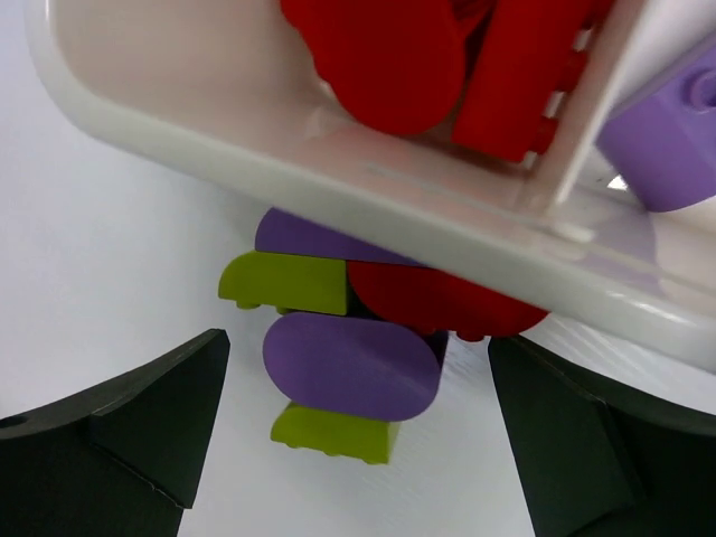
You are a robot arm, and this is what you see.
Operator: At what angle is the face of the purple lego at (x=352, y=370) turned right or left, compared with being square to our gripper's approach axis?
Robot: left by 17°
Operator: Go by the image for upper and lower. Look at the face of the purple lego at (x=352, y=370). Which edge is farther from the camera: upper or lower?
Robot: lower
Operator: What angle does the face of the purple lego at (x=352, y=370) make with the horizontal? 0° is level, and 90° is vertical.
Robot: 1°
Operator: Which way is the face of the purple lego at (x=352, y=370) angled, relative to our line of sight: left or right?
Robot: left
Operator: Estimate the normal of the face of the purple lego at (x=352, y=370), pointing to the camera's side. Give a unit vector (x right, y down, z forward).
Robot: x=-0.27, y=0.31, z=-0.91
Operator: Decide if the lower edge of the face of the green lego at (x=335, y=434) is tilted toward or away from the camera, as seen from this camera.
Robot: away
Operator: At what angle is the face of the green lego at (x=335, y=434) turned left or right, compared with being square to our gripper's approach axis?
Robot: left by 18°
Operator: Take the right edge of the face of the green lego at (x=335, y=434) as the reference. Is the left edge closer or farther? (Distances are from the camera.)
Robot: farther
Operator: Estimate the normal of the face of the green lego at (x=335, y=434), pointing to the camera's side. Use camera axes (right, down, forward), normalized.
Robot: x=-0.27, y=0.24, z=-0.93
